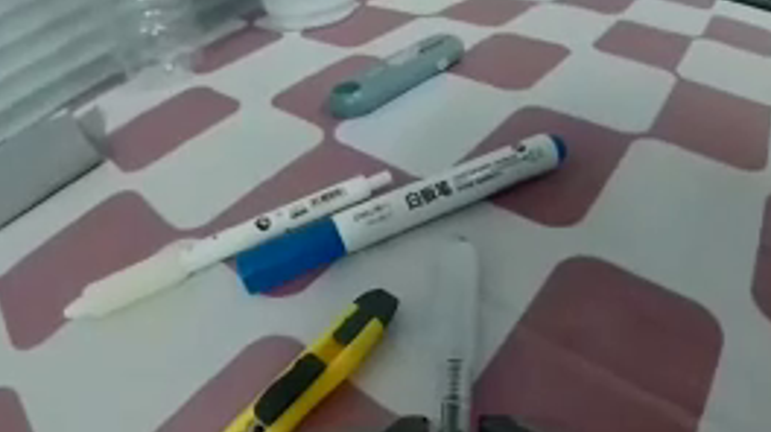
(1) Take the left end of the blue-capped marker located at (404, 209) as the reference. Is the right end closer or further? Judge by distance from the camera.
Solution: Further.
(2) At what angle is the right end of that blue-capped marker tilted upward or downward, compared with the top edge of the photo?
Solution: 22° upward.
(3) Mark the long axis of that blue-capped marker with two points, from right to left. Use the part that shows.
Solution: (564, 145) and (240, 276)
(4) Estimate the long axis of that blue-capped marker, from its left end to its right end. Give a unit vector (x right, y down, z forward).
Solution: x=0.91, y=-0.37, z=0.19
